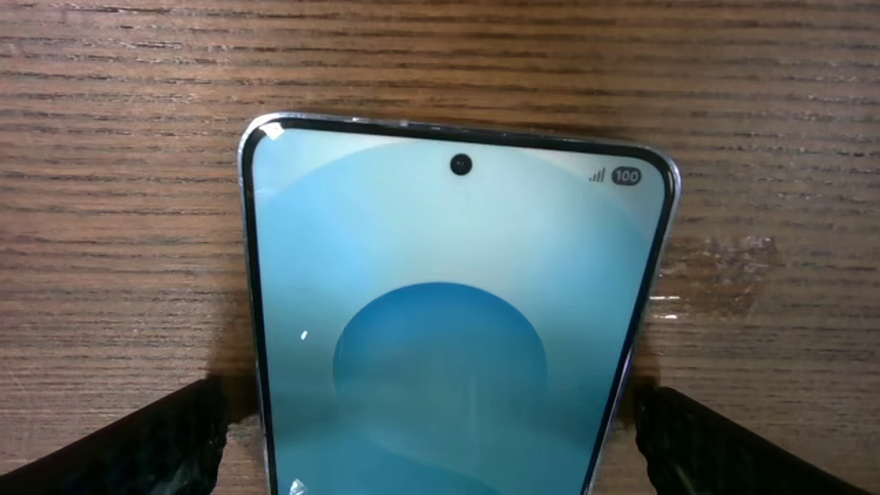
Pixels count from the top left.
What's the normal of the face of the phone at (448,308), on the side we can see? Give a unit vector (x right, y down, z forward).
[-0.01, 0.37, -0.93]
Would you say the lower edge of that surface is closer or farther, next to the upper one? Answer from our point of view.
Farther
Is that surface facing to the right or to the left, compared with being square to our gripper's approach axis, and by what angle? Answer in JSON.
{"direction": "none", "degrees": 0}
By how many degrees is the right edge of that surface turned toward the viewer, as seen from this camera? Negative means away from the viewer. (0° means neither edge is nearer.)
-1
